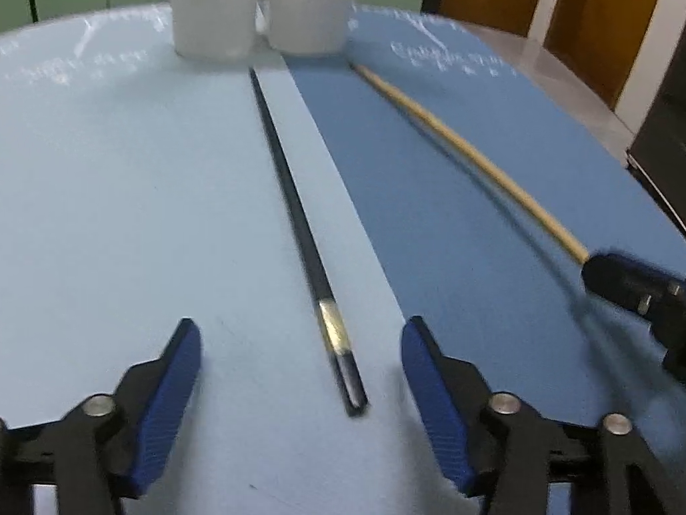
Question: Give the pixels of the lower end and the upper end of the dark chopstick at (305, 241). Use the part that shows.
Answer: (360, 414) and (250, 68)

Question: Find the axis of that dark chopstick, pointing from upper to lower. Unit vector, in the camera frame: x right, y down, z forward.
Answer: x=0.29, y=0.75, z=-0.59

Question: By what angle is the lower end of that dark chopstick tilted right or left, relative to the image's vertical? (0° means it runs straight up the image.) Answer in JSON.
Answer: {"direction": "right", "degrees": 18}

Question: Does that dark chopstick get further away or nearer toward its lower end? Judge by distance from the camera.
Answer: Nearer.

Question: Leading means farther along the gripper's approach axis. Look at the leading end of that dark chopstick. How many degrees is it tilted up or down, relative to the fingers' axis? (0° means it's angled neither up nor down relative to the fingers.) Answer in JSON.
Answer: {"direction": "up", "degrees": 30}

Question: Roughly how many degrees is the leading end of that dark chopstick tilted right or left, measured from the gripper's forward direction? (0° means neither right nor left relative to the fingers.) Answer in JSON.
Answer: {"direction": "left", "degrees": 14}

